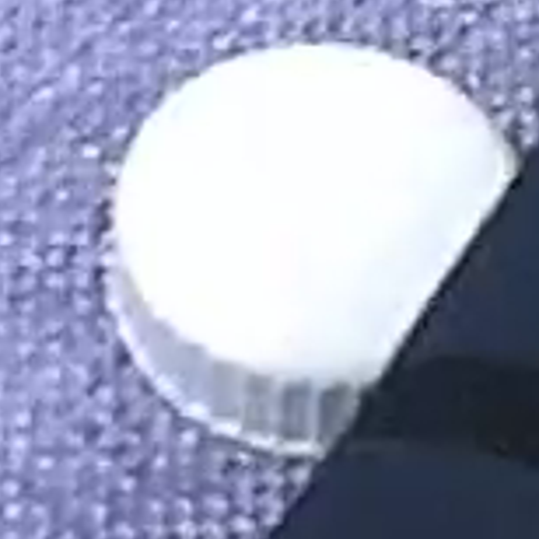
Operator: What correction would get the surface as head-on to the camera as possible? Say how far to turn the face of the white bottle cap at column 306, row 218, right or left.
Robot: turn it right by 4°
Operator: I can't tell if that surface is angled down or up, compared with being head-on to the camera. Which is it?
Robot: up
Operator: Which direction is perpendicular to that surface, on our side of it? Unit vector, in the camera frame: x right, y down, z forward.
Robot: [-0.07, -0.54, -0.84]
